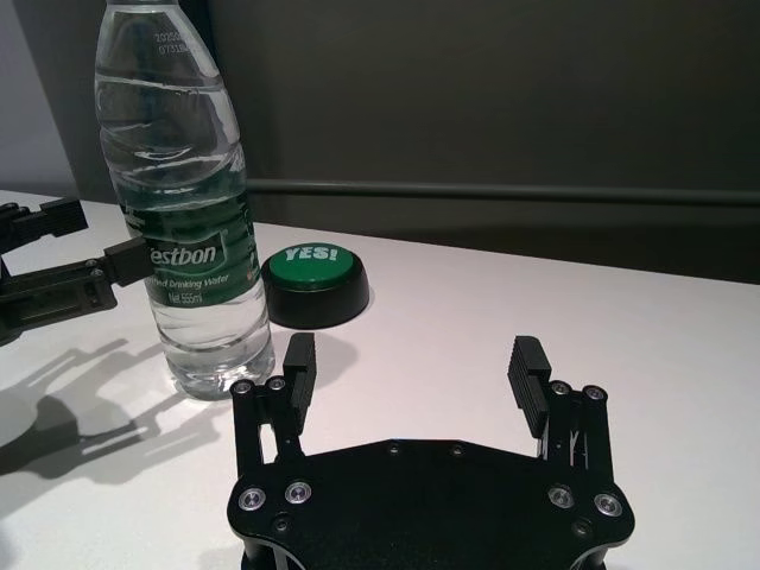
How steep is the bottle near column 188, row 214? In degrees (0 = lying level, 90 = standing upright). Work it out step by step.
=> Ends: upper column 140, row 0; lower column 230, row 395
Axis, lower to upper (right, down, forward): (-0.01, -0.87, -0.50)
Up: (-0.01, -0.86, -0.51)
Result: 89°.
